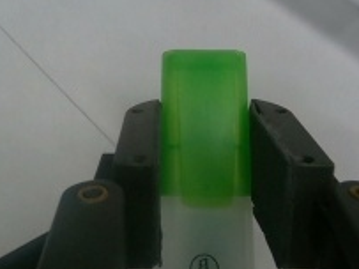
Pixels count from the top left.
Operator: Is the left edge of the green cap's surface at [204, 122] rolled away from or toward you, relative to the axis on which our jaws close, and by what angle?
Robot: 0 degrees
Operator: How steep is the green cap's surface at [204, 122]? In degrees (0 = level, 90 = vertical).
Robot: 4 degrees
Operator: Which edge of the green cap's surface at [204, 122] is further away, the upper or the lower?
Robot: the upper edge
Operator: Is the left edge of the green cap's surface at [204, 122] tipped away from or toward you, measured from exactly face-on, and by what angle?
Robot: 5 degrees toward me
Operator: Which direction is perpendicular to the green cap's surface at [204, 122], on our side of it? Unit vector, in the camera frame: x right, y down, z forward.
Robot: [0.03, -0.22, -0.97]
